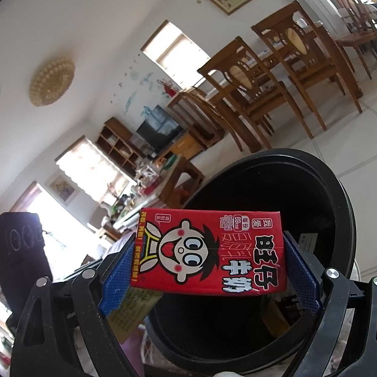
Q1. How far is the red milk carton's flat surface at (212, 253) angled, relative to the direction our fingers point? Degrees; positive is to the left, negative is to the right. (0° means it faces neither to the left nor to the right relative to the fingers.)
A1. 3

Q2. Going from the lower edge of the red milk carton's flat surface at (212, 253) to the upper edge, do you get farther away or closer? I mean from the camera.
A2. Farther away

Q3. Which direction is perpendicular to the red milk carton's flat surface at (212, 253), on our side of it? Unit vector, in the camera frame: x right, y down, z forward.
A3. [-0.13, -0.49, -0.86]

